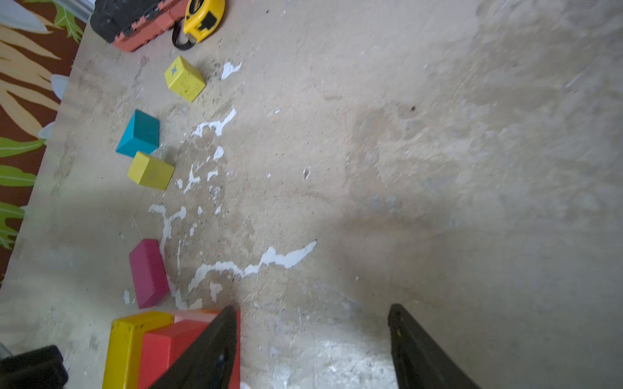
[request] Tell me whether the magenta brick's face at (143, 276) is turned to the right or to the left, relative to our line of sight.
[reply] left
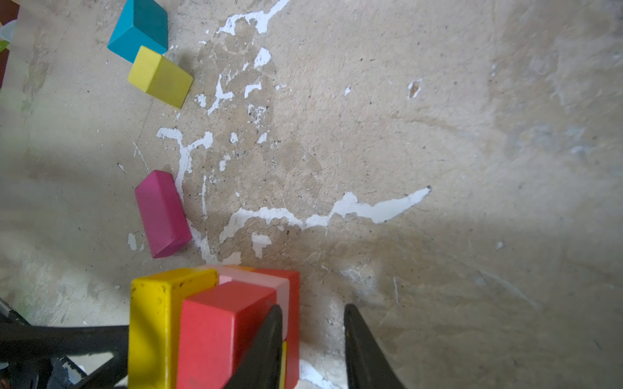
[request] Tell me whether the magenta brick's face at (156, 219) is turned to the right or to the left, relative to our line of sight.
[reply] left
